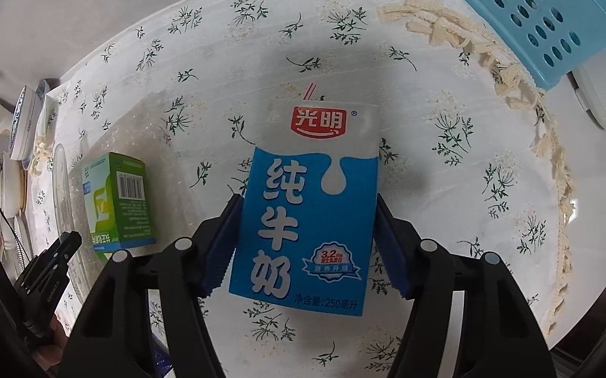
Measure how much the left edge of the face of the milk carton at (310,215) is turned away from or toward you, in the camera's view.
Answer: 5 degrees away
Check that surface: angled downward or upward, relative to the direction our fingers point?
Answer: Up
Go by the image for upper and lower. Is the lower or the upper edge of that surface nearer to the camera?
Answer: Lower
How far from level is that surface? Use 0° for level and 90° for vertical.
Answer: 15 degrees
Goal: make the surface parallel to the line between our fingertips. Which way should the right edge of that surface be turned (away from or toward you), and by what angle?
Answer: Turn it 6 degrees away from me
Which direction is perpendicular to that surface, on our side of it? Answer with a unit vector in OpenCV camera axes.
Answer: x=-0.12, y=-0.27, z=-0.96
